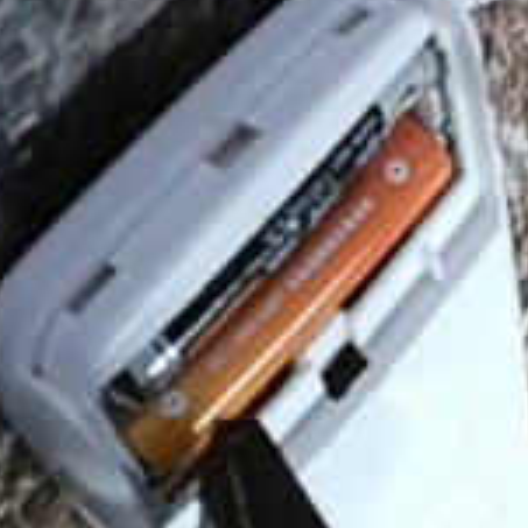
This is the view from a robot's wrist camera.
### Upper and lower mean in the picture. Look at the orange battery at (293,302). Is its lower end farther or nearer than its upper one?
nearer

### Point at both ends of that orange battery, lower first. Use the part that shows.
(138,461) and (440,136)

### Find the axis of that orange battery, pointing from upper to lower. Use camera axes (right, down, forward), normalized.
[-0.64, 0.68, -0.36]

